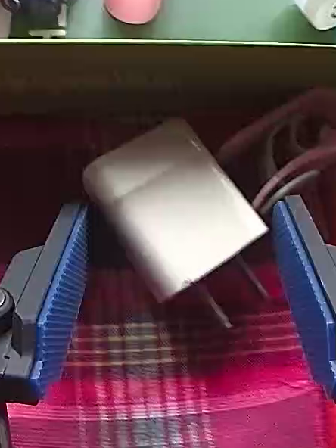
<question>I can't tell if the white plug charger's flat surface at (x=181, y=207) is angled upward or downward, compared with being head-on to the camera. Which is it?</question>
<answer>up</answer>
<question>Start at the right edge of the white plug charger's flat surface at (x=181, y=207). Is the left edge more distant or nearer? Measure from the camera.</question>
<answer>nearer</answer>
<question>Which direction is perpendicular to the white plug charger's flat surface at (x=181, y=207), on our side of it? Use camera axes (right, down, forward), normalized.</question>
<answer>(0.14, -0.28, -0.95)</answer>
